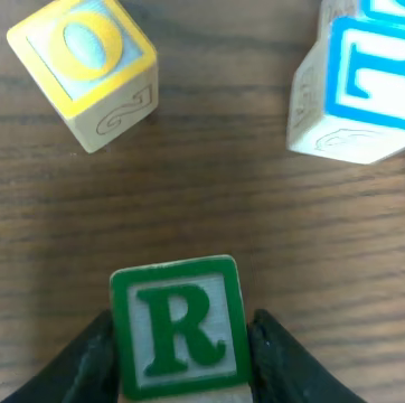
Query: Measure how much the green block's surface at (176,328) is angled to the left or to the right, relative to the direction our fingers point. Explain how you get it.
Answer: Normal (right, down, forward): [0.11, -0.23, -0.97]
Fingers: [-0.05, -0.44, 0.90]
Result: 4 degrees right
